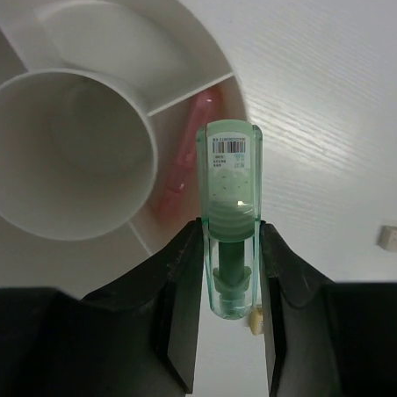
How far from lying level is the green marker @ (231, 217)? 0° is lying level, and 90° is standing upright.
7°
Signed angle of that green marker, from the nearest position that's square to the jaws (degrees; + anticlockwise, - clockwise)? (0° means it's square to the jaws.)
0
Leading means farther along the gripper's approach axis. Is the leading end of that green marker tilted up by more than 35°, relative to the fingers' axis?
yes
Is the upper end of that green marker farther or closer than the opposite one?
closer
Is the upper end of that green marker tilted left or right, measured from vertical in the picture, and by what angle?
left by 1°
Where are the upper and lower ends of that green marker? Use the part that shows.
(230, 120) and (233, 318)
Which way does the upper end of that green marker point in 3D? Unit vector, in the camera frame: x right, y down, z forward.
x=-0.03, y=-0.98, z=-0.18
